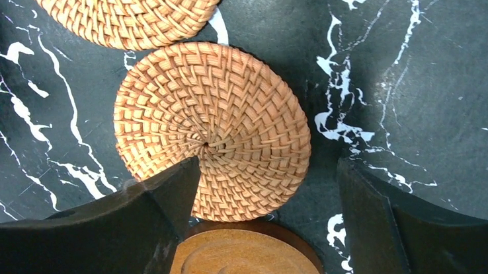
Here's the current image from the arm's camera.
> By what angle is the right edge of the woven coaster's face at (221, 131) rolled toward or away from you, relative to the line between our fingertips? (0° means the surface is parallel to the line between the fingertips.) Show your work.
Normal (right, down, forward): [-0.23, 0.44, -0.87]
Line between the fingertips: [0.99, 0.00, -0.11]
Result: 7 degrees toward
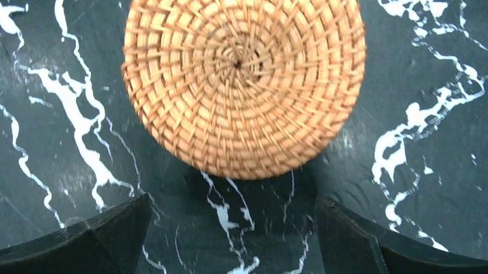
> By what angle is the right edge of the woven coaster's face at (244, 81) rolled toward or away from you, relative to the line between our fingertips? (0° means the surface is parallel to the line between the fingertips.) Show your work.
Normal (right, down, forward): [-0.05, 0.24, -0.97]
Line between the fingertips: [1.00, 0.00, 0.01]
Result: 4 degrees toward
